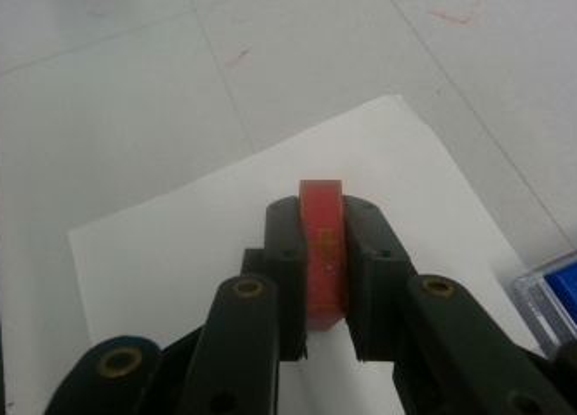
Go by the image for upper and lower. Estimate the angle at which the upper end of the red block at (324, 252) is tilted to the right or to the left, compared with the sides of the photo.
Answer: To the left by 4 deg
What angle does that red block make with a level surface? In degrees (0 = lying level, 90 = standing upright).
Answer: 5 deg
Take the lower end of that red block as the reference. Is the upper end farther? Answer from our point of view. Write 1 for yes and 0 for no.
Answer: 1
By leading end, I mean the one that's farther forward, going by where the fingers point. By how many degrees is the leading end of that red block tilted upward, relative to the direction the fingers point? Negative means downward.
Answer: 44
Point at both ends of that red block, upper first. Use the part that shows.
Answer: (319, 179) and (330, 329)
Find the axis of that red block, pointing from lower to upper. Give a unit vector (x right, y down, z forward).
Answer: (-0.03, -0.88, 0.47)
